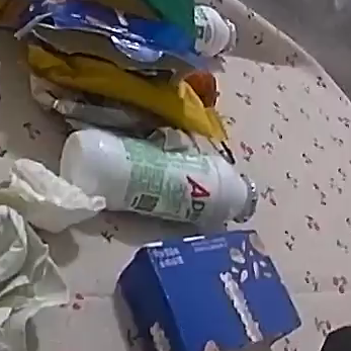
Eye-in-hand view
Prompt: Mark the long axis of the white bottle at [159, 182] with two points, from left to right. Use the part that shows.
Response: [61, 156] and [254, 210]

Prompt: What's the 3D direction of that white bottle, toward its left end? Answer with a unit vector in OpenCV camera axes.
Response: [-0.84, -0.21, -0.50]

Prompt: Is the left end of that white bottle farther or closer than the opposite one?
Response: closer

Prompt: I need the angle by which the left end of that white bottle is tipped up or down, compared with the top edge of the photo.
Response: up by 16 degrees

